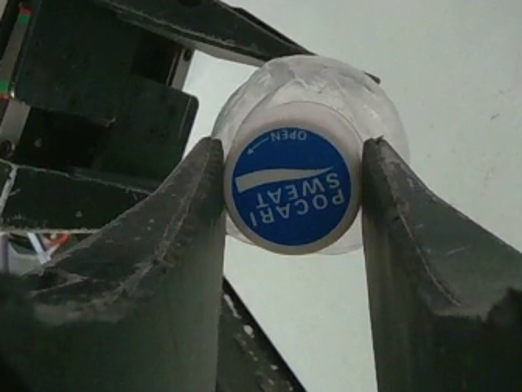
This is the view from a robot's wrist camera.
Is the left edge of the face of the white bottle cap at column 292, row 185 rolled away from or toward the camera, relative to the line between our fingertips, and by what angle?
toward by 1°

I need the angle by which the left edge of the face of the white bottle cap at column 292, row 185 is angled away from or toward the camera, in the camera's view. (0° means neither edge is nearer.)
0°

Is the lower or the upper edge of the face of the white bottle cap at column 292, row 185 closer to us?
upper

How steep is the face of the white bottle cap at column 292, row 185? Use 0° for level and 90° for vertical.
36°

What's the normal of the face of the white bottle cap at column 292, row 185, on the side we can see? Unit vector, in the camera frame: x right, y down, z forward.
[-0.04, 0.26, -0.96]

